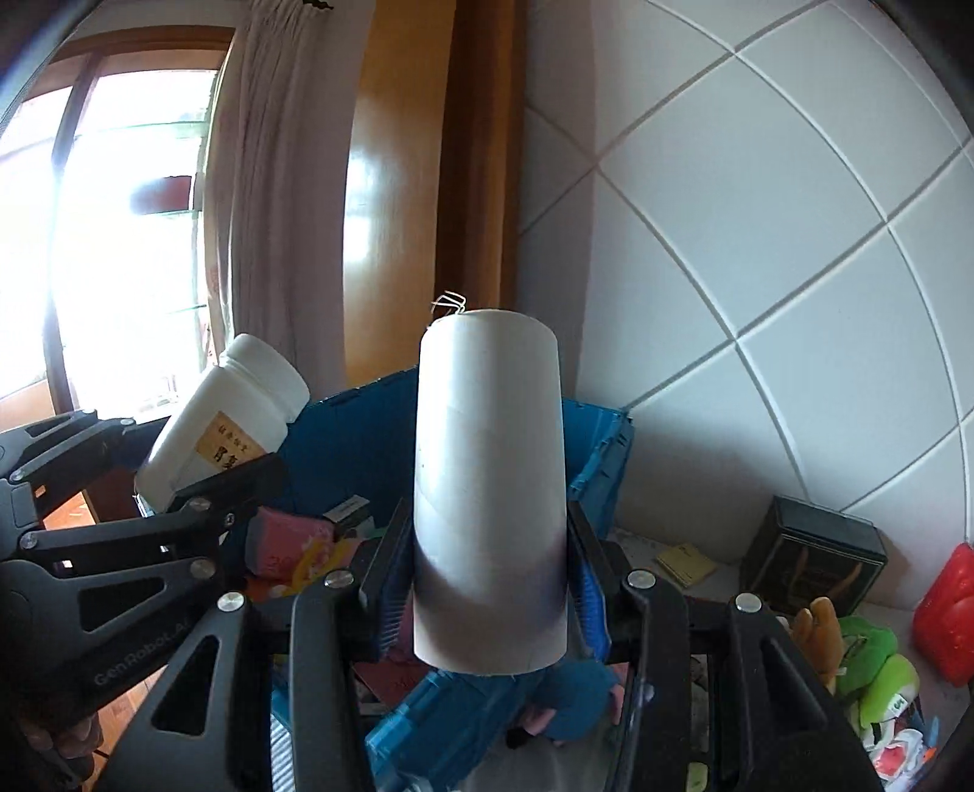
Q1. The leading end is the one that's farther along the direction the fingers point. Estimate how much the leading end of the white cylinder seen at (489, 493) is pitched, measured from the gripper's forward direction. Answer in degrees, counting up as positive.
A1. 60

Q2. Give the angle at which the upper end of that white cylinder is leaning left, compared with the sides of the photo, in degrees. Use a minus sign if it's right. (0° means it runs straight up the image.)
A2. 0

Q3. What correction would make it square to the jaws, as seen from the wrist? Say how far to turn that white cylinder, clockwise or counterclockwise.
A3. 0°.

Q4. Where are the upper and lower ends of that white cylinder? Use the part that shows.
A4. (489, 310) and (489, 674)

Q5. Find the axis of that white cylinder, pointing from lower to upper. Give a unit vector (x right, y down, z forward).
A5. x=0.00, y=-0.95, z=0.31

